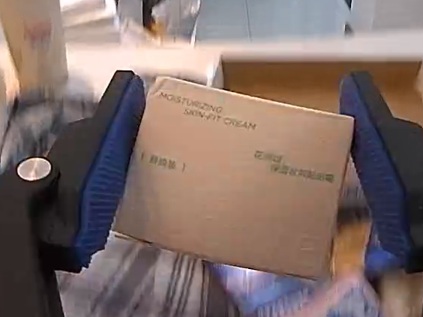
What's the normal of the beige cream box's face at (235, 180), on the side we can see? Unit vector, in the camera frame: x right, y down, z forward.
x=-0.07, y=-0.06, z=-1.00

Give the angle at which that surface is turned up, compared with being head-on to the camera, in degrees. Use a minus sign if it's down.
1

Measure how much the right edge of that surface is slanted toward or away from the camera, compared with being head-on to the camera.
Toward by 1°

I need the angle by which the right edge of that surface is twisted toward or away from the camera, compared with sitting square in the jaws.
Toward by 1°

